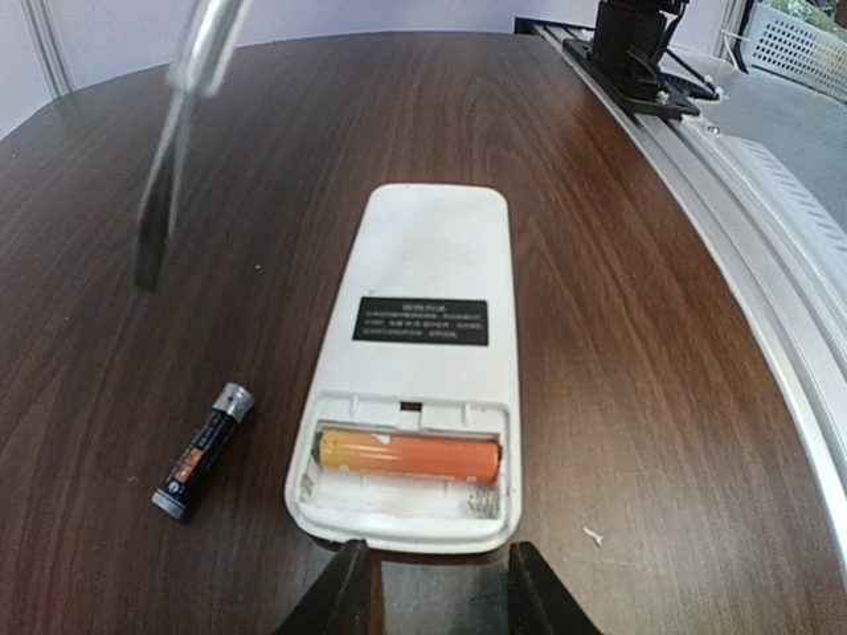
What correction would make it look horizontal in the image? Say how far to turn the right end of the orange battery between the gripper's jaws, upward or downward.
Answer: turn it up by 6 degrees
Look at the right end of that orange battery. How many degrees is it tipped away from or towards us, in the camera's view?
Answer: towards by 6 degrees
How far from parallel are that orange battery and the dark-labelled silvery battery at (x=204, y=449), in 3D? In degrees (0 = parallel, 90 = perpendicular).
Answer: 76 degrees
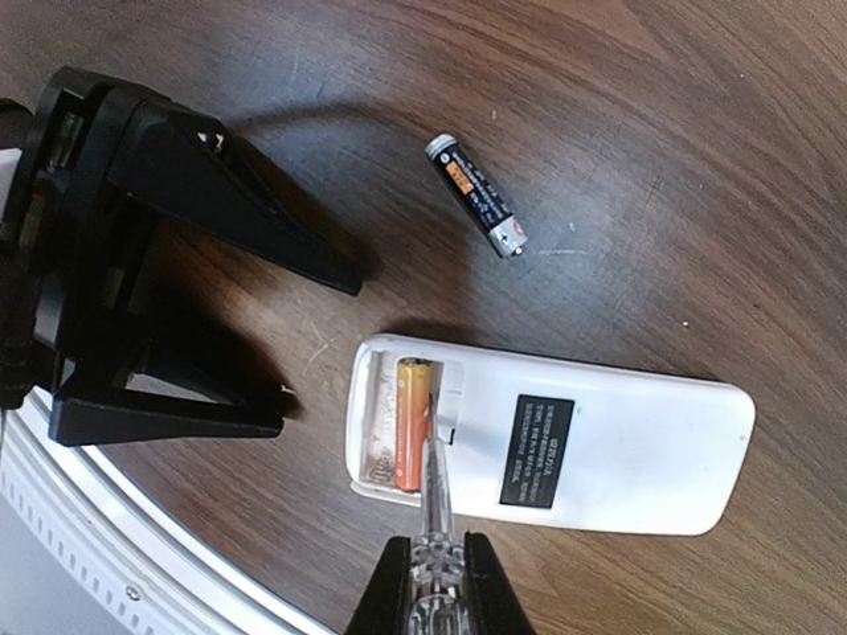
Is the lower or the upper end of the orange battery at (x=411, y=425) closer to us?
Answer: upper
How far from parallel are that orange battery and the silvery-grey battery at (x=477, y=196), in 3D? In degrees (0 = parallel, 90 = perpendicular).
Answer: 41 degrees
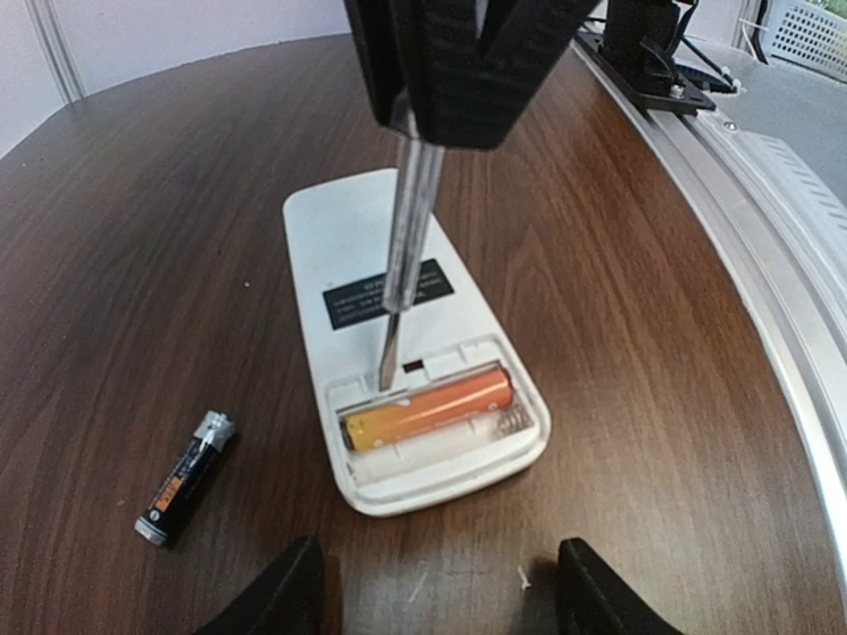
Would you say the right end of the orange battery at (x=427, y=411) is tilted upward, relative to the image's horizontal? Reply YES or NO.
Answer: YES
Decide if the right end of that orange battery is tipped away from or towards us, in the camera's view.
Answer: away
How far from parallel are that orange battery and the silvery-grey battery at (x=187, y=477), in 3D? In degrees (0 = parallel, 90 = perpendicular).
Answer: 47 degrees
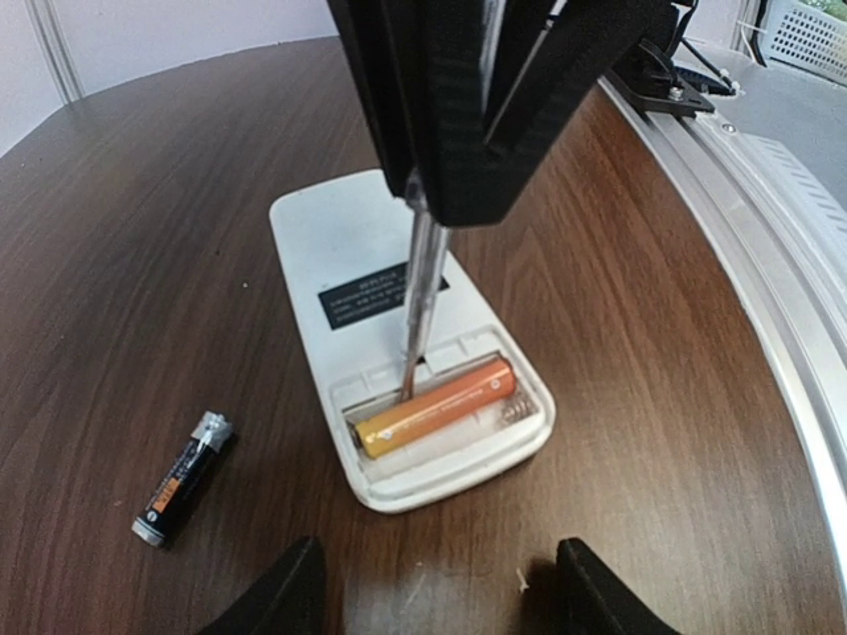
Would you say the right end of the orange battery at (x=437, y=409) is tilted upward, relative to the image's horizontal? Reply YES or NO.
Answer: YES
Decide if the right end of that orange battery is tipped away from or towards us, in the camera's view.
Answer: away
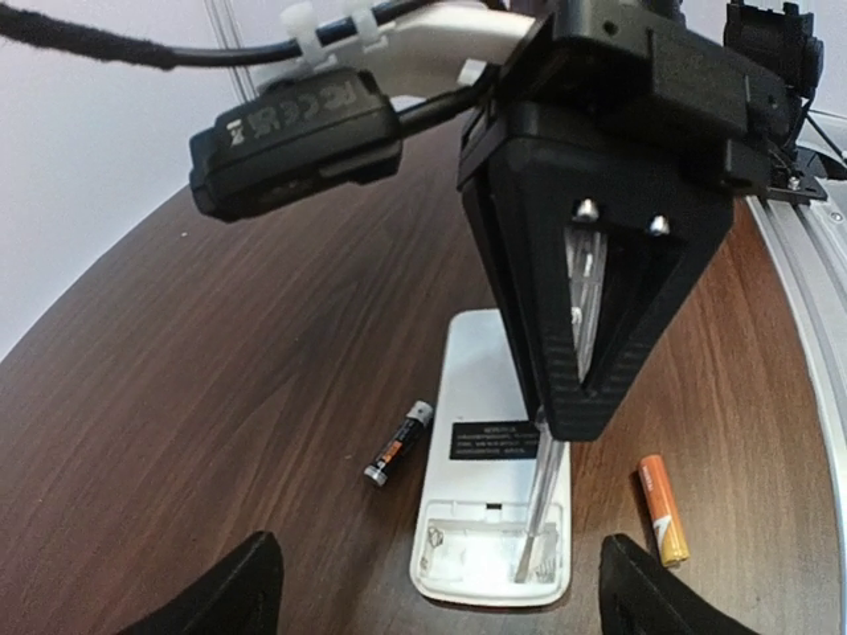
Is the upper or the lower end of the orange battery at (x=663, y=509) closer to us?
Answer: lower
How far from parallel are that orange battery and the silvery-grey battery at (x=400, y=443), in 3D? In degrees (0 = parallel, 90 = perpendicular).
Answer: 33 degrees
